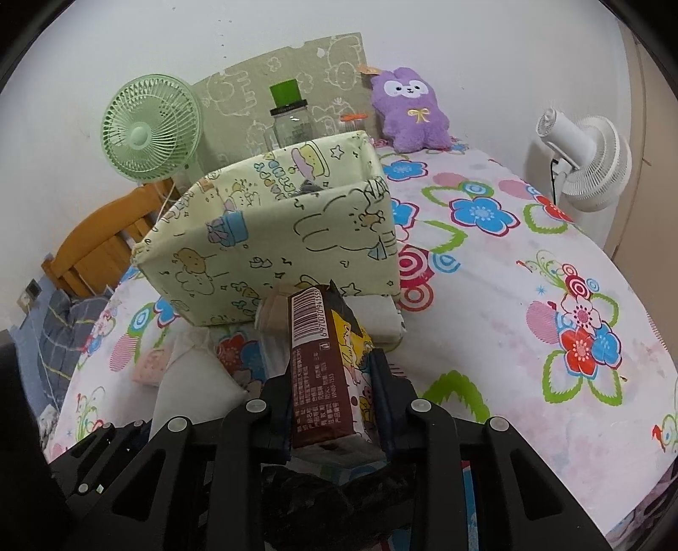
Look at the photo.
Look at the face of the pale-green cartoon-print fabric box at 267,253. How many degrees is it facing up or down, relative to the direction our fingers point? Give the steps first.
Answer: Normal (right, down, forward): x=0.02, y=0.68, z=-0.73
Fingers: x=-0.01, y=-0.20, z=0.98
Result: down by 31°
